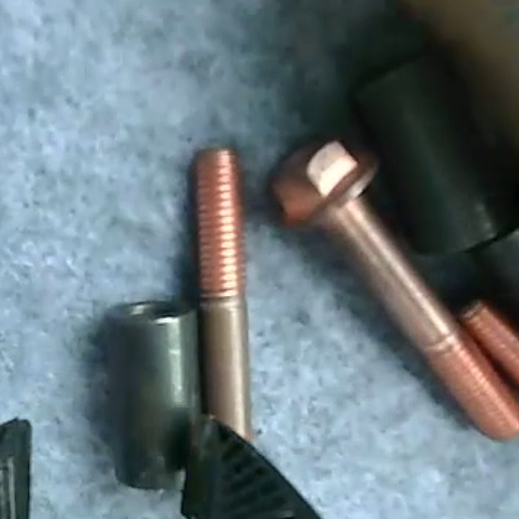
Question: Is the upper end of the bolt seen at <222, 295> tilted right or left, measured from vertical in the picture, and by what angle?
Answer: Left by 3°

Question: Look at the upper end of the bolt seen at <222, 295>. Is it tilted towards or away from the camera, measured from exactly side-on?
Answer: Towards the camera

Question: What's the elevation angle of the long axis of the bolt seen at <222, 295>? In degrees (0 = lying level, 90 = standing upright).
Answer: 4°

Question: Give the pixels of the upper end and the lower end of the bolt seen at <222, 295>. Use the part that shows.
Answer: <215, 148> and <229, 441>

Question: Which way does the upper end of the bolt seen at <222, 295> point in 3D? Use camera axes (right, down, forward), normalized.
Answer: [-0.05, -0.99, -0.09]

